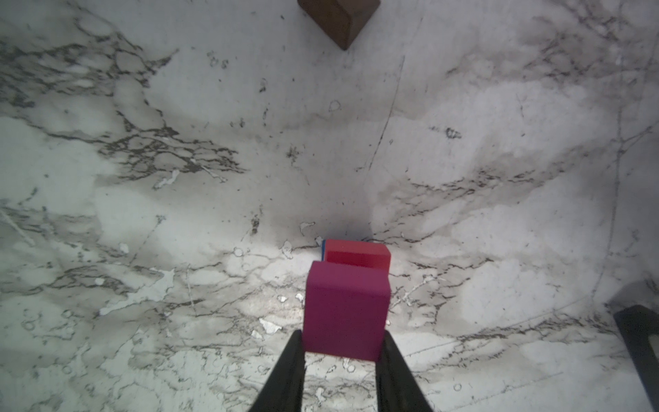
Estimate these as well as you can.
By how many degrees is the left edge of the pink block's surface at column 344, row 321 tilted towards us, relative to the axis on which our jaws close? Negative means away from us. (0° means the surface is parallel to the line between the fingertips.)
-5
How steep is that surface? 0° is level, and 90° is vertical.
8°.
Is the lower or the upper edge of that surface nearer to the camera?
The upper edge.
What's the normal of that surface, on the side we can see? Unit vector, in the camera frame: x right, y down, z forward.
x=-0.11, y=0.20, z=-0.97
